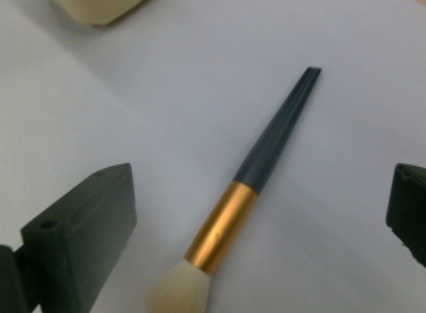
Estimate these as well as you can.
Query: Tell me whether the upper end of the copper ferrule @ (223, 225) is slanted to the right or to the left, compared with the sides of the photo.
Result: Right
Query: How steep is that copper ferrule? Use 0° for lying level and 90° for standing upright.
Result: 3 degrees
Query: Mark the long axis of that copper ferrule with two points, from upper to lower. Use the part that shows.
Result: (247, 186) and (197, 267)
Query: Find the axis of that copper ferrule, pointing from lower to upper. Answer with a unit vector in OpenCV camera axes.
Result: (0.54, -0.79, 0.30)
